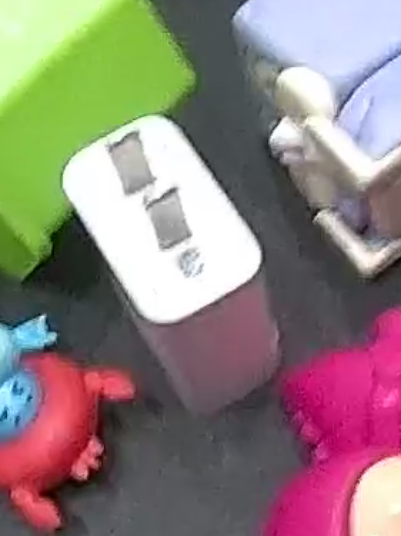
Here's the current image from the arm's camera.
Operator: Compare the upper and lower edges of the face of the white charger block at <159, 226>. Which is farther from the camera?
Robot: upper
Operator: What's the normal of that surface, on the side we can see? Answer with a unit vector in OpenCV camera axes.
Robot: [-0.12, -0.43, -0.90]
